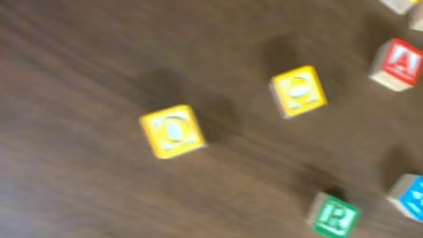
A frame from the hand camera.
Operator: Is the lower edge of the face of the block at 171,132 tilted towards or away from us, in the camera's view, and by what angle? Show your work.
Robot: Normal (right, down, forward): x=-0.07, y=-0.08, z=-0.99
Result: towards us by 3°
